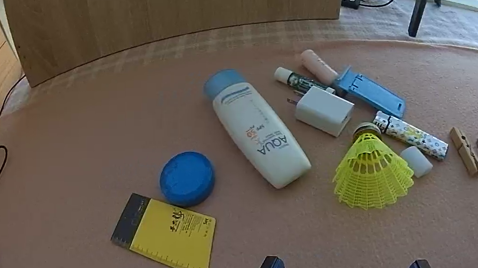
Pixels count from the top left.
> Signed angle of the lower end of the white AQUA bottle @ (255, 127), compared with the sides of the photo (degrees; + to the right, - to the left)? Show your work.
Ends: lower (297, 180); upper (214, 73)
Result: 38
